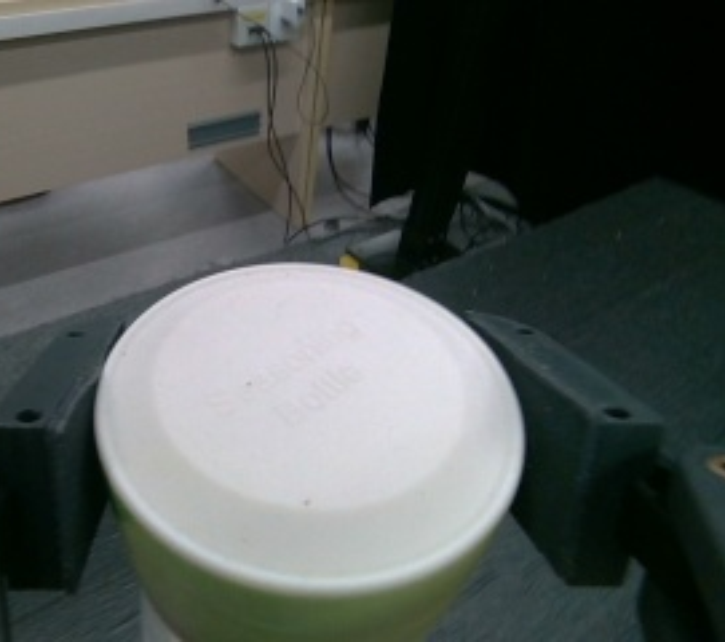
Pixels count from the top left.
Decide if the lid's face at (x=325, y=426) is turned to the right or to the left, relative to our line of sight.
to the right

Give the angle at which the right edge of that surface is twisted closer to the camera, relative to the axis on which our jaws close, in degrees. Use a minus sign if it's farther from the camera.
0

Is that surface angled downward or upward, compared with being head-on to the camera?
upward

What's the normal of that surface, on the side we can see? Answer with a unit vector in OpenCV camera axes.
(0.16, -0.70, -0.70)

